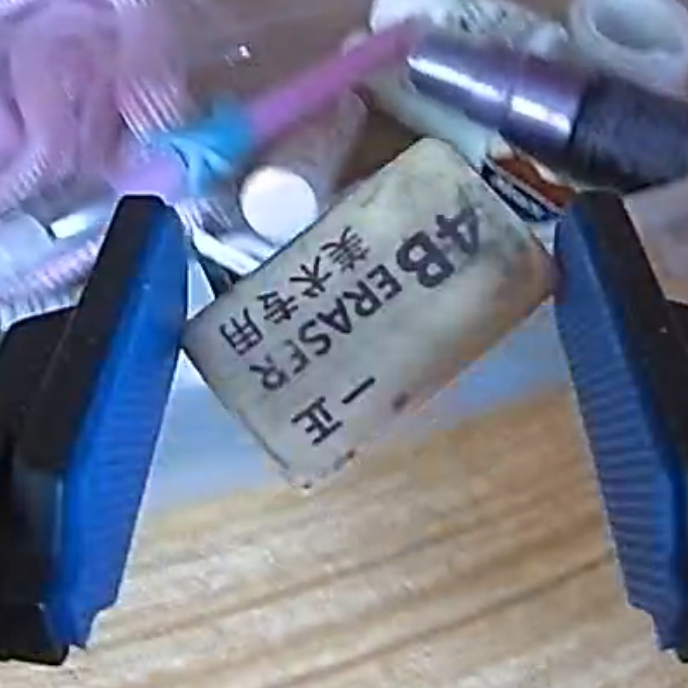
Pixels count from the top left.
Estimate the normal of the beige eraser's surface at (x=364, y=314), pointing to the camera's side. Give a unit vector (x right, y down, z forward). x=-0.05, y=-0.17, z=-0.98
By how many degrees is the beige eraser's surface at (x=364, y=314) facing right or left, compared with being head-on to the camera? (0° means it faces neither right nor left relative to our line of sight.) Left by 2 degrees.
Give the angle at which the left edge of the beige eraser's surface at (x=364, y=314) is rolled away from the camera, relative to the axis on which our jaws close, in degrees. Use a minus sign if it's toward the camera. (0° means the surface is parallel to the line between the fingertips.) 2
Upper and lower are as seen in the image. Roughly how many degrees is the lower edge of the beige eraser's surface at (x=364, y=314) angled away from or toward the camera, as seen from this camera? Toward by 11 degrees.
